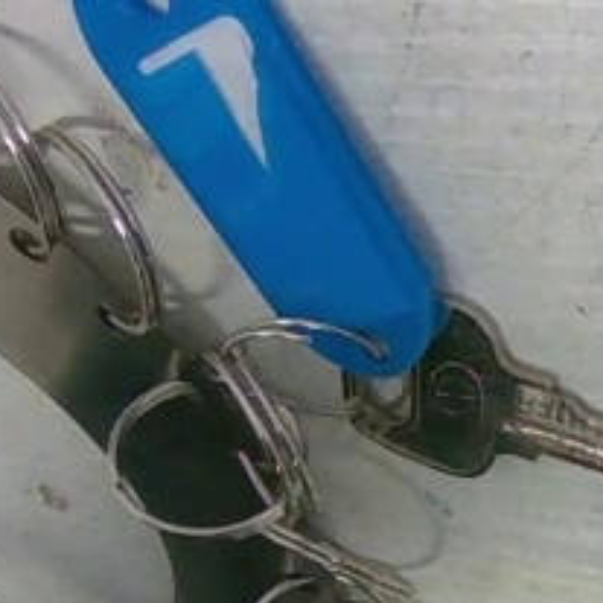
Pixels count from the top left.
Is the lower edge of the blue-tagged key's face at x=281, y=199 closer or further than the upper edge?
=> further
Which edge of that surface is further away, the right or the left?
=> left
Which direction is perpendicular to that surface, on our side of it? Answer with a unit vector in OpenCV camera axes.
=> (-0.51, 0.51, -0.70)
